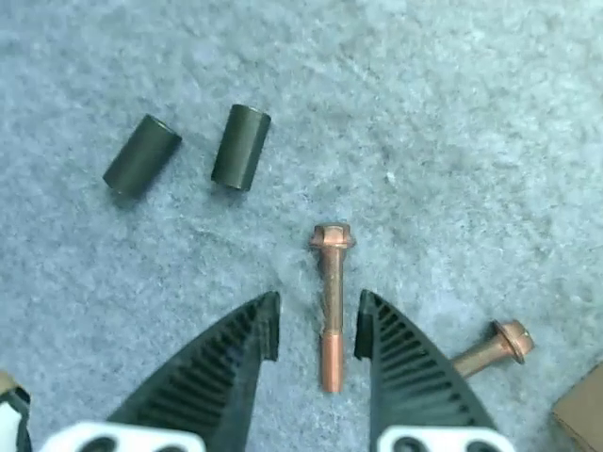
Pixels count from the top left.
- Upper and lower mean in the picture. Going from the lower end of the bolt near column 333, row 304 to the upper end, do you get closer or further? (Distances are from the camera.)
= Closer
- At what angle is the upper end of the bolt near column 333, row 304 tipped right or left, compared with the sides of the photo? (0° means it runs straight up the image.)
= 0 deg
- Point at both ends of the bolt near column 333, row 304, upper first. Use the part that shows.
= column 333, row 223 and column 333, row 392
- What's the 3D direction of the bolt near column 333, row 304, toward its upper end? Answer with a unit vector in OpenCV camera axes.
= x=-0.01, y=-0.99, z=-0.13
